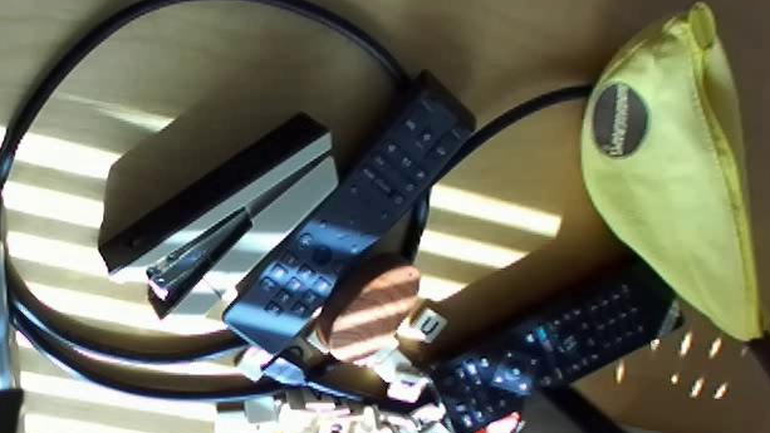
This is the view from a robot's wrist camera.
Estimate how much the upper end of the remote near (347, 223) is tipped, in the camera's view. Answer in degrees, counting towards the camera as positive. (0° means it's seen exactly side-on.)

-2

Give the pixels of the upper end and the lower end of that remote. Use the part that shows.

(461, 99) and (241, 338)

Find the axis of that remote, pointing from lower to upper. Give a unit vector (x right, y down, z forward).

[0.66, -0.75, 0.06]

